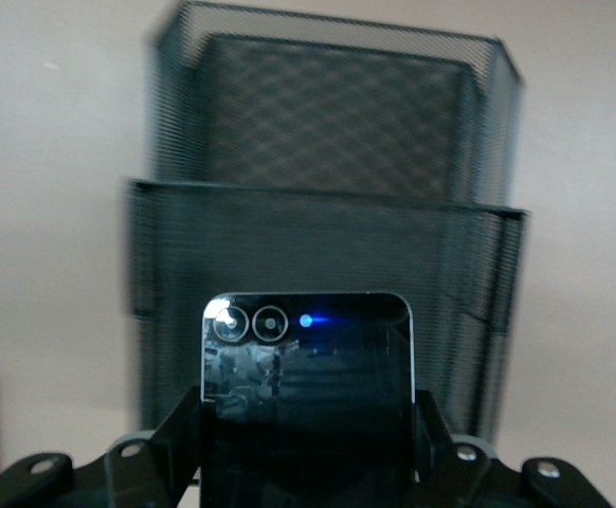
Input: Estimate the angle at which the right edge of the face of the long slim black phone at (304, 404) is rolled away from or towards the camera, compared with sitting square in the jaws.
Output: Towards by 1°
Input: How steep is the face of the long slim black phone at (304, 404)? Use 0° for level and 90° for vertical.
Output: 17°
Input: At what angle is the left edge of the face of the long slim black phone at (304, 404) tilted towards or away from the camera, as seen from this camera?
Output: Away by 6°
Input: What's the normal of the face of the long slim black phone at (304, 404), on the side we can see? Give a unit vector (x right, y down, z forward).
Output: x=-0.09, y=-0.12, z=-0.99
